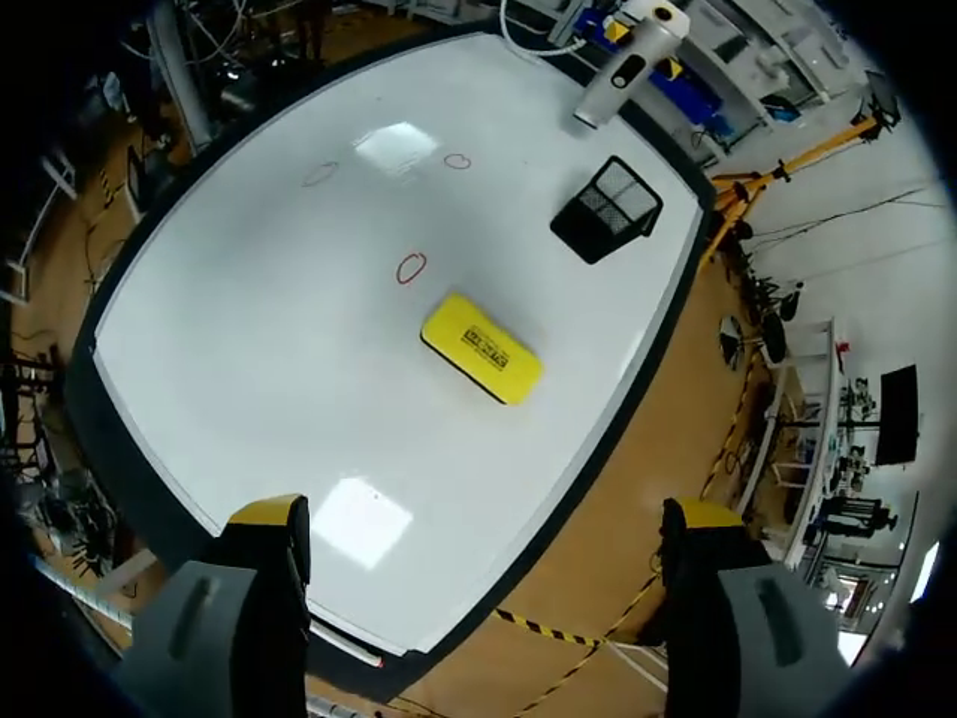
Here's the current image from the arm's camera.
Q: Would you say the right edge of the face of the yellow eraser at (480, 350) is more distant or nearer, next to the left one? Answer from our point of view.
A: more distant
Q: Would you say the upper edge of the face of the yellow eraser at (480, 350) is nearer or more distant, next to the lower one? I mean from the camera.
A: more distant
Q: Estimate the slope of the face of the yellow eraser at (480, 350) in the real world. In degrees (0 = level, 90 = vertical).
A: 1°
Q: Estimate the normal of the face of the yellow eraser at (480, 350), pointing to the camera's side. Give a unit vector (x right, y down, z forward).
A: (0.25, -0.11, -0.96)
